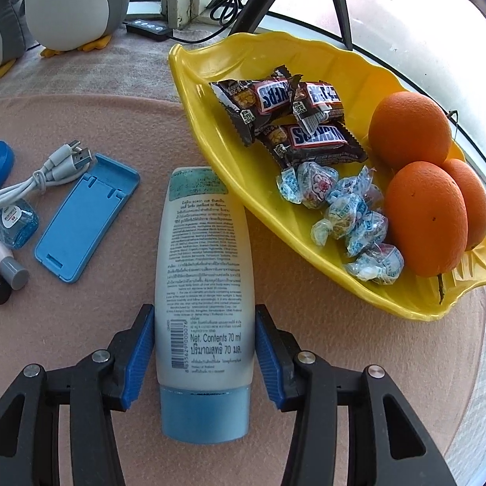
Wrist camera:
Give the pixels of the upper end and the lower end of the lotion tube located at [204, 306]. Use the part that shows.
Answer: [196, 166] and [213, 444]
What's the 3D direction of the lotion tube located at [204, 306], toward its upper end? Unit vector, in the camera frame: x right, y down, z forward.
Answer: [-0.11, -0.94, 0.32]
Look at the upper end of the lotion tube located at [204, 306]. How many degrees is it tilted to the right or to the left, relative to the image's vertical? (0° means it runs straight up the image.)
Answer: Left by 3 degrees.
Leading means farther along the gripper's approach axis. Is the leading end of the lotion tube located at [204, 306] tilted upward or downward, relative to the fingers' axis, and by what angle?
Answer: Up by 57 degrees.
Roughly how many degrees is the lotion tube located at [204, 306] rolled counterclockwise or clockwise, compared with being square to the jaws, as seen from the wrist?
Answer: CCW by 4 degrees.
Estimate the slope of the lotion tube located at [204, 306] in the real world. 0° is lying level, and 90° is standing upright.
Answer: 4 degrees.
